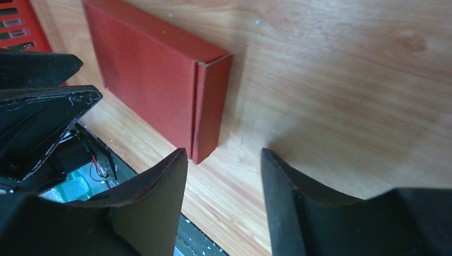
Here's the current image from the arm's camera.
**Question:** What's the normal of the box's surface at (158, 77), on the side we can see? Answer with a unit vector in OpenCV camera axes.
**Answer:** (-0.64, 0.45, -0.62)

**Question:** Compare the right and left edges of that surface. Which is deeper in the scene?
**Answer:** the left edge

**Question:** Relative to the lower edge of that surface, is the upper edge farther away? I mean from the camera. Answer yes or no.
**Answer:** no

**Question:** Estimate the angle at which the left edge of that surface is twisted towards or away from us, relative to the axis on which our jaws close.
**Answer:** 40° away from us

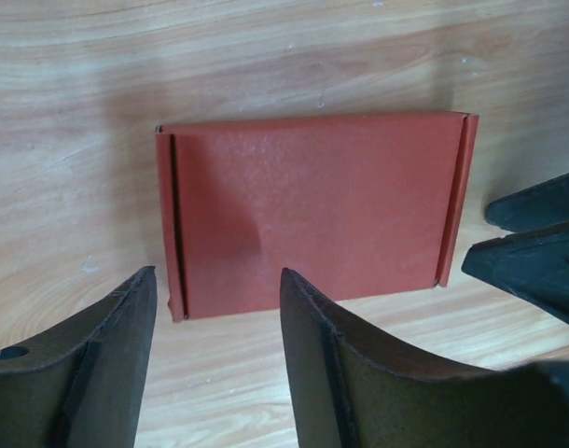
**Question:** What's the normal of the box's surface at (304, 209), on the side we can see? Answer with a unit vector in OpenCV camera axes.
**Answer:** (0.31, 0.35, -0.89)

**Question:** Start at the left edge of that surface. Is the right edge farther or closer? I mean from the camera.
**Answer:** farther

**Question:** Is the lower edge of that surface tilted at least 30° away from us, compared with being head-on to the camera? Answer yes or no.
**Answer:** no

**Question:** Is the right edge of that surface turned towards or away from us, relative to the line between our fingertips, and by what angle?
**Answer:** 9° away from us

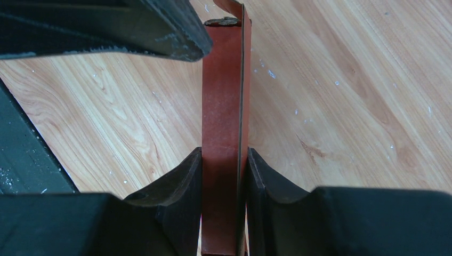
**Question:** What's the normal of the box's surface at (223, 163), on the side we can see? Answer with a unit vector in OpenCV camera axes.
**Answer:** (-0.15, 0.06, -0.99)

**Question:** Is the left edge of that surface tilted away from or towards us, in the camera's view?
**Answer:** away from us

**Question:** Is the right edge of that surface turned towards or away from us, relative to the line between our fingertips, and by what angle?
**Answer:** 9° towards us

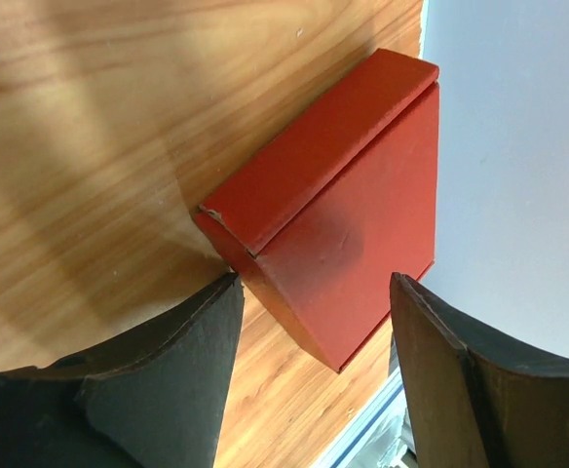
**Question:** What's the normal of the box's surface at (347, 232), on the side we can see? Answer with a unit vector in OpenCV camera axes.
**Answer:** (0.63, 0.44, -0.64)

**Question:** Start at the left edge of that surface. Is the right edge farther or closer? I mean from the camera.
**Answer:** farther

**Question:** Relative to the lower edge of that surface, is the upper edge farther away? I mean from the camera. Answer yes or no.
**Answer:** no

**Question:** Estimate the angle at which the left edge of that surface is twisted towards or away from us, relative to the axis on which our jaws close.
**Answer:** 43° towards us

